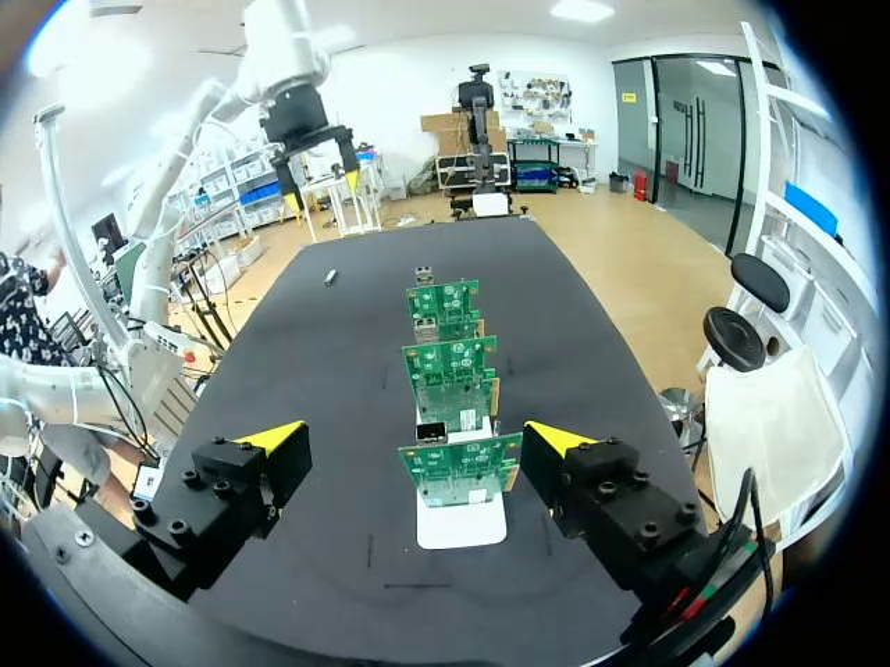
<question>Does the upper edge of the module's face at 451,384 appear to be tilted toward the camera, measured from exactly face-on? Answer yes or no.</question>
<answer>yes</answer>
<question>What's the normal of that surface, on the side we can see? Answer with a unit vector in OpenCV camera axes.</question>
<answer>x=0.06, y=0.64, z=-0.77</answer>
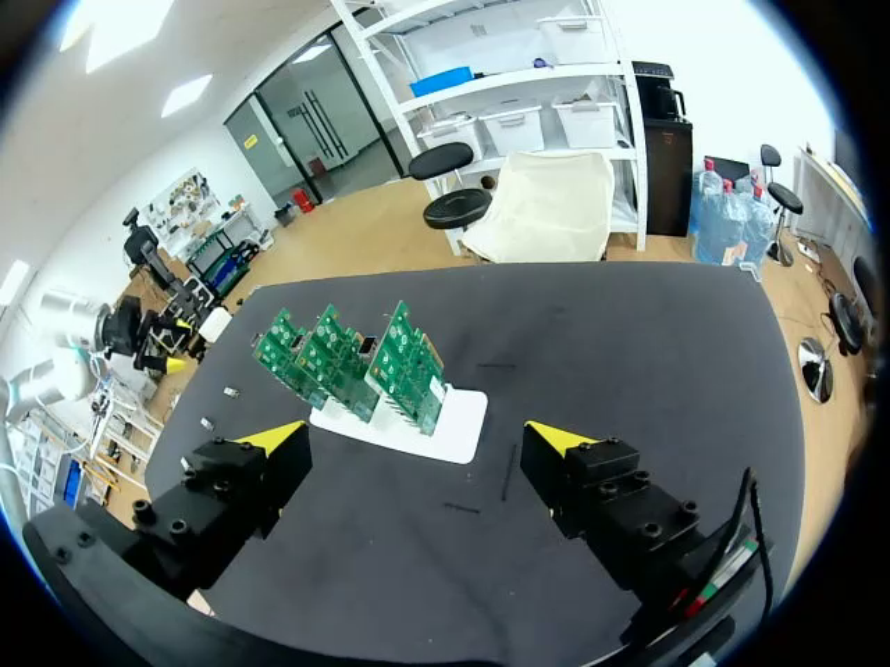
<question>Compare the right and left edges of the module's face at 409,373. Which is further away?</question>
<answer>right</answer>
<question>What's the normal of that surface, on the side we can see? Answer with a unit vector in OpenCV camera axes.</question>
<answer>x=0.90, y=0.04, z=-0.43</answer>
